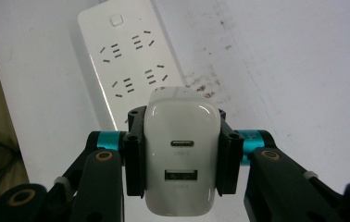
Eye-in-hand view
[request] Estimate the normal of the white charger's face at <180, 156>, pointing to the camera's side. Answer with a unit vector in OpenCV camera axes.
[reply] x=0.08, y=0.21, z=-0.98
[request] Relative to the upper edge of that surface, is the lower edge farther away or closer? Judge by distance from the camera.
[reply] Farther away.
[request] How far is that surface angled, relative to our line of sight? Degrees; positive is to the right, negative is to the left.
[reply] 6
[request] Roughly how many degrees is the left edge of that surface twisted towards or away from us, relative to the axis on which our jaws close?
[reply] Away by 2 deg.
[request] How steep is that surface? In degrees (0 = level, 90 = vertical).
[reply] 17 deg.
